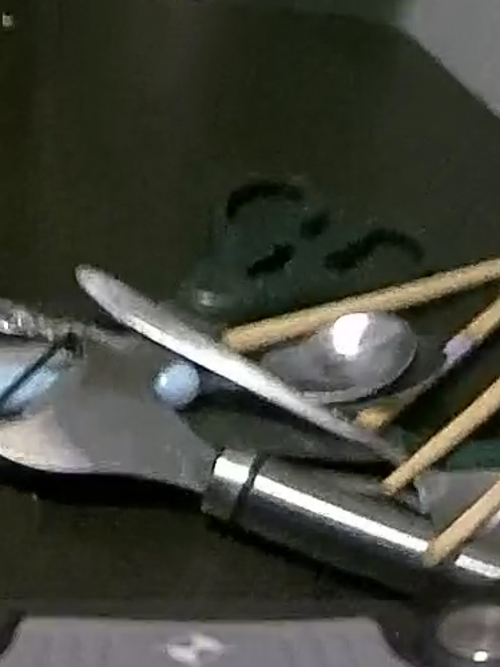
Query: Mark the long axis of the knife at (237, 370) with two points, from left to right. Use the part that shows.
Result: (75, 274) and (402, 461)
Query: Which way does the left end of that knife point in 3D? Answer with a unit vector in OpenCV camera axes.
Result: x=-0.83, y=-0.47, z=0.31
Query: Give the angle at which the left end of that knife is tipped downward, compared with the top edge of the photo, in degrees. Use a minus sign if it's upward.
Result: -30
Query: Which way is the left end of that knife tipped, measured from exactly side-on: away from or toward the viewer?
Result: away from the viewer
